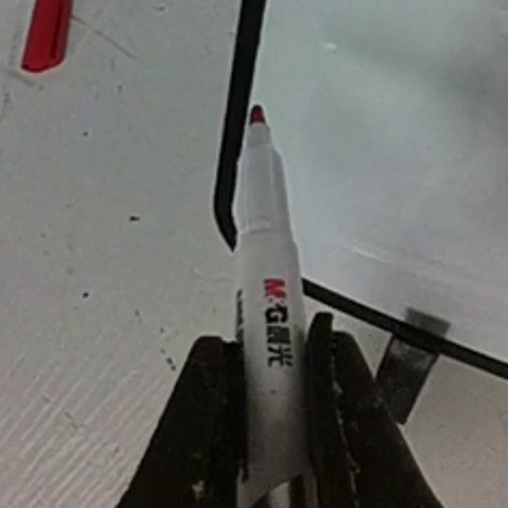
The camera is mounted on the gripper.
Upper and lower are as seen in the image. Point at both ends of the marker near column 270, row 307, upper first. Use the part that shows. column 259, row 107 and column 281, row 507
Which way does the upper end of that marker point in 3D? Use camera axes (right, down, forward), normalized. [-0.02, -0.67, 0.74]
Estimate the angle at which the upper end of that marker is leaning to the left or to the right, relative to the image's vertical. Left by 3 degrees
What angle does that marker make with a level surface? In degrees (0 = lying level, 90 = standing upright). 34 degrees
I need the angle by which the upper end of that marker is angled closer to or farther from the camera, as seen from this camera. Farther by 48 degrees
